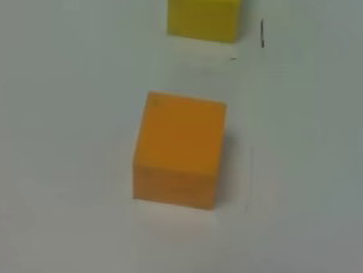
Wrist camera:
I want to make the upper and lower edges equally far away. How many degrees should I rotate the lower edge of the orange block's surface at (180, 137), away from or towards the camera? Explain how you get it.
Normal (right, down, forward): (0.02, -0.44, -0.90)
Result: turn it away from the camera by 26 degrees
